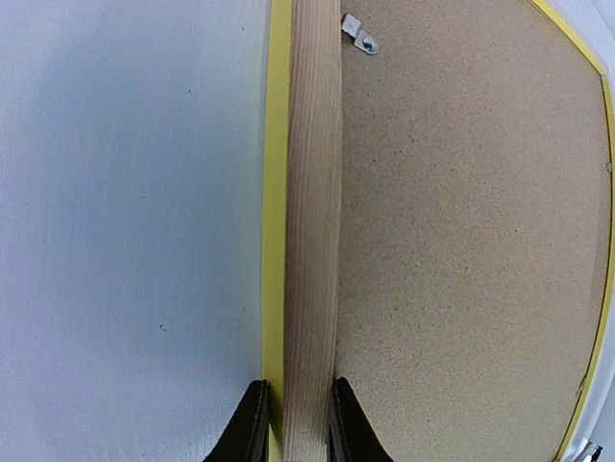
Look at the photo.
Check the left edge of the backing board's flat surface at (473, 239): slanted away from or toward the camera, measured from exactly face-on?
toward
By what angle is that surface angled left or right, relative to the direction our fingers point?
right by 19°
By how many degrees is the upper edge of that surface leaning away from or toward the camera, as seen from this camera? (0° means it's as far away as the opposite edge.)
toward by 6°
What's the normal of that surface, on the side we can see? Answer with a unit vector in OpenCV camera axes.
[0.32, 0.05, -0.94]
